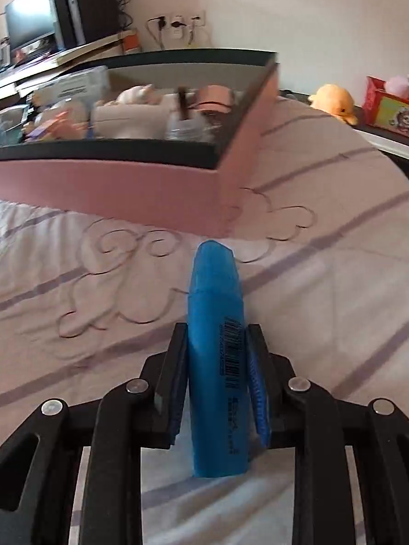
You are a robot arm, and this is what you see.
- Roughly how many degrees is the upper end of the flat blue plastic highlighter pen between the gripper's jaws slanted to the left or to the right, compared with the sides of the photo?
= left by 4 degrees
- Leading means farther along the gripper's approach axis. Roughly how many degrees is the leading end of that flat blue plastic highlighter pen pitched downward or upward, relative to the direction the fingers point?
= up by 45 degrees
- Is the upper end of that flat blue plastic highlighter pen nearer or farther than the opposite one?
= farther
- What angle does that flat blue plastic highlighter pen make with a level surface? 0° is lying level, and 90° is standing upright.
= 7 degrees
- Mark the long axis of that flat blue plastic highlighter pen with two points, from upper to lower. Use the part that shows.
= (210,240) and (225,477)
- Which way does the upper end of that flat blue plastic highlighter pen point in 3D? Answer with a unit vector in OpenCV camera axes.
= [-0.04, -0.88, 0.47]
